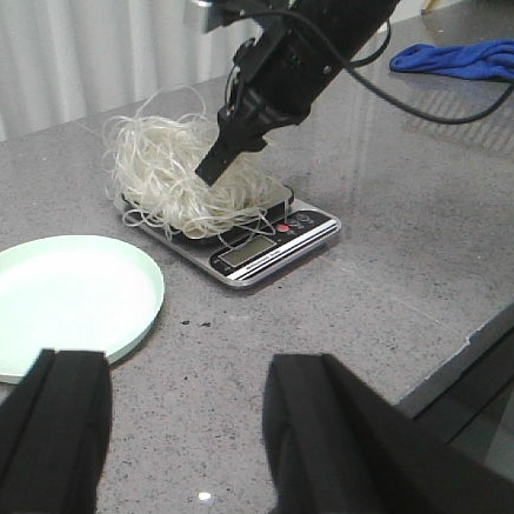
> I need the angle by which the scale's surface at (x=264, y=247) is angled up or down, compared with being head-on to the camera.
up by 54°
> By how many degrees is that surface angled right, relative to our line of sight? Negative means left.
7
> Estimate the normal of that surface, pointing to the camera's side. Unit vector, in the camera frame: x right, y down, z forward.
x=0.06, y=-0.80, z=-0.59
